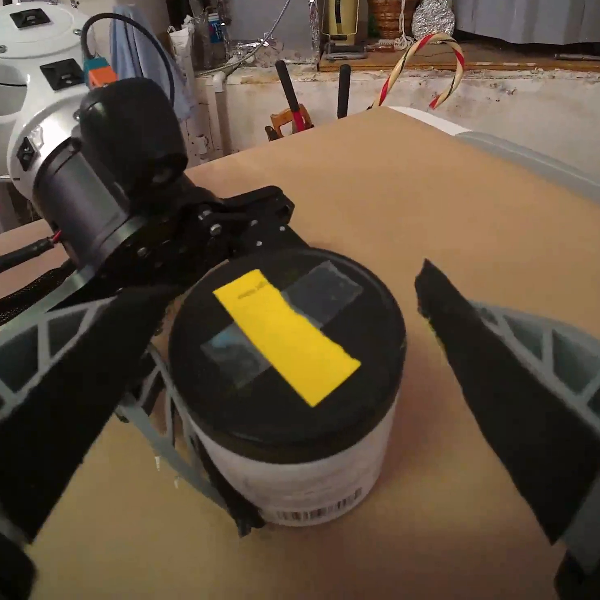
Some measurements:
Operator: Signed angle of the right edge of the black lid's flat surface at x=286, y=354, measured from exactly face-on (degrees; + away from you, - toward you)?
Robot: -5
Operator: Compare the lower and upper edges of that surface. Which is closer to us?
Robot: Lower
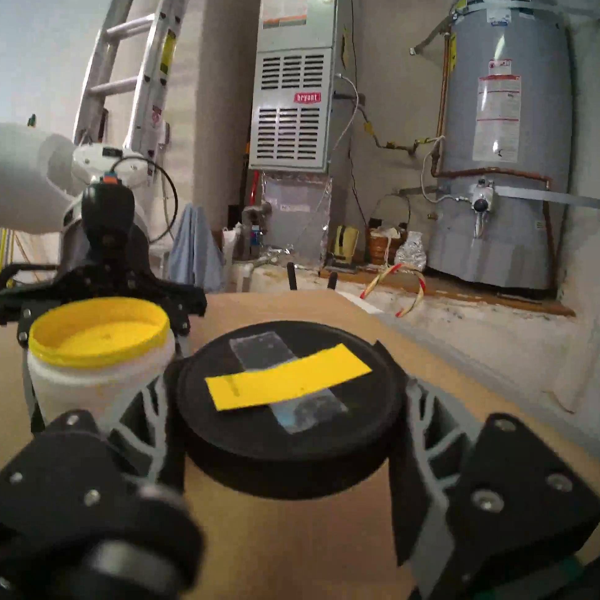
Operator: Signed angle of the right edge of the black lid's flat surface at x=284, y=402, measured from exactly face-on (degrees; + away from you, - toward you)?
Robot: -3
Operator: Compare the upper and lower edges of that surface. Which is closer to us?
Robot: Lower
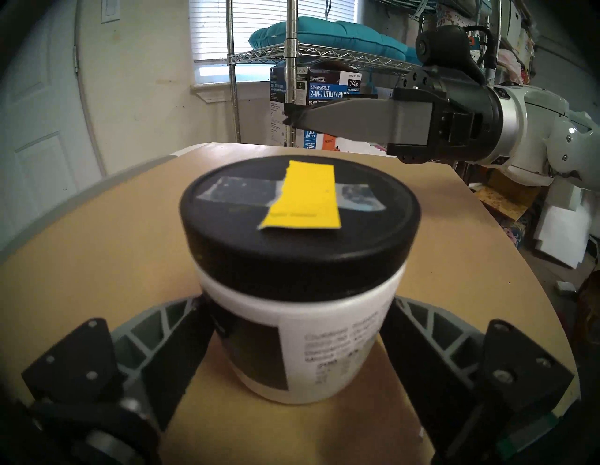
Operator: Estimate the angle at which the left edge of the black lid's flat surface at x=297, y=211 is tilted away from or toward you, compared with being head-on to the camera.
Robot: Toward by 4 deg
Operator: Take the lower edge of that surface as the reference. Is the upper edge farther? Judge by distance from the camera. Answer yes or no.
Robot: Yes
